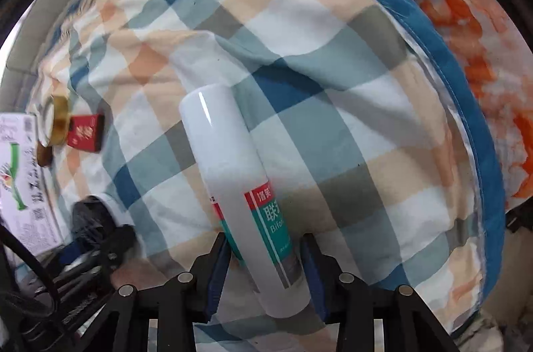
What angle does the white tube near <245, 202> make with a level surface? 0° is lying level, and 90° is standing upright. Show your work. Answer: Ends: upper <201, 87>; lower <294, 314>
Axis, lower to upper (right, down, forward): x=-0.36, y=-0.93, z=-0.02
Up: x=-0.19, y=0.10, z=-0.98
Result: 0°
